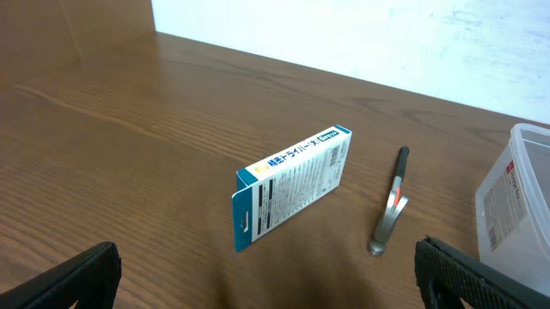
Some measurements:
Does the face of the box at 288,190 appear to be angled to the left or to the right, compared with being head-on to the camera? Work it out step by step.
Normal (right, down, forward): (0.65, 0.49, -0.59)
Result: to the right
